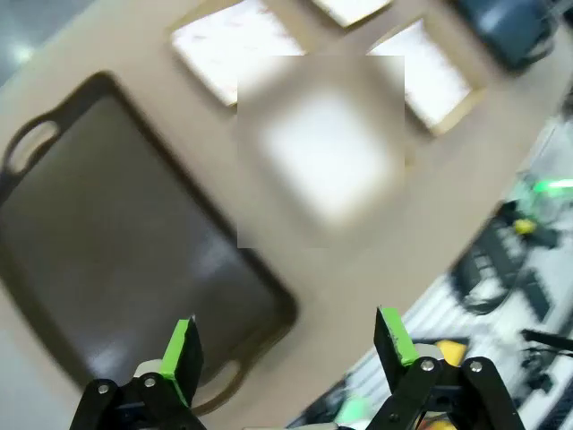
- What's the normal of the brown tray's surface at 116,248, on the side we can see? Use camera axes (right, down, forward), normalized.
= (0.12, -0.07, -0.99)
